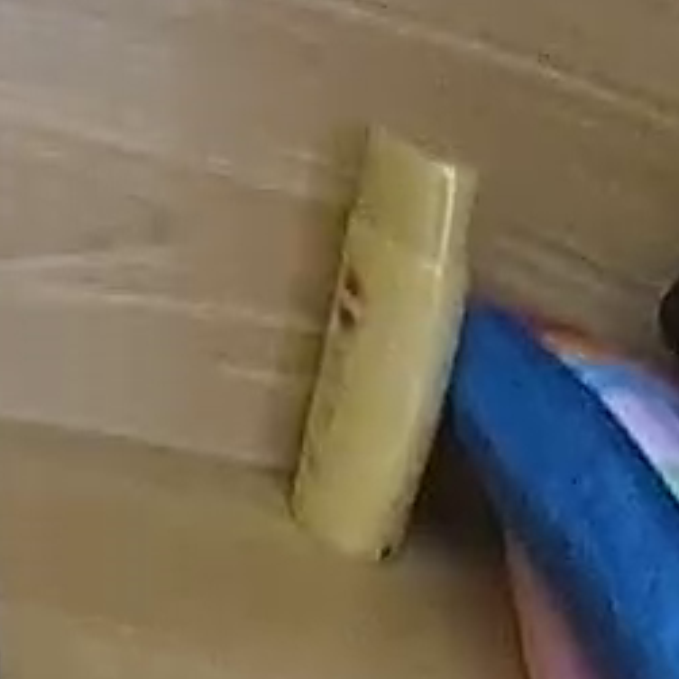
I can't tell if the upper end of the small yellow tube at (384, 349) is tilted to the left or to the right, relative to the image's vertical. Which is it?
Right
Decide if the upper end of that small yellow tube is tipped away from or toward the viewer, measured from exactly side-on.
Toward
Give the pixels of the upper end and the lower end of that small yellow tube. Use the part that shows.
(422, 142) and (336, 555)
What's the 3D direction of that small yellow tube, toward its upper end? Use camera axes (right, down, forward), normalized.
[0.25, -0.93, -0.26]
